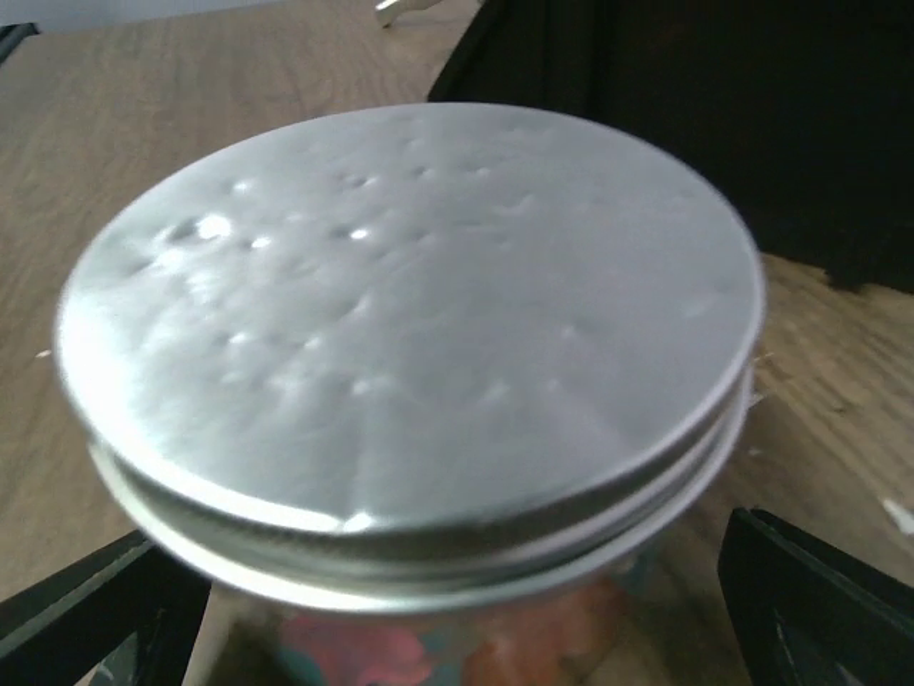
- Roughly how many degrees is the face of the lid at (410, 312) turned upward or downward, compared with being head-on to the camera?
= 49° up
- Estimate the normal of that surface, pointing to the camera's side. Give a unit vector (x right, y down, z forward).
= x=0.01, y=-0.71, z=-0.70
